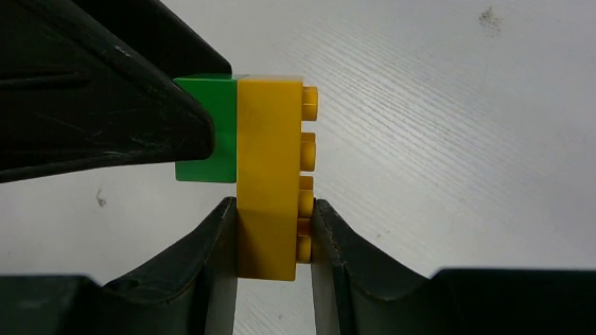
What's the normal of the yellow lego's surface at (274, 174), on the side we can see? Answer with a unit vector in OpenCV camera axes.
x=-0.05, y=0.24, z=-0.97
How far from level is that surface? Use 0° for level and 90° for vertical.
30 degrees.
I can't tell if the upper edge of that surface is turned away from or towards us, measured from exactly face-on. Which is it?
Towards us.
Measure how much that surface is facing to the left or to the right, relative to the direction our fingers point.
6 degrees to the left.
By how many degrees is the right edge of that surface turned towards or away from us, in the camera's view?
6 degrees towards us.
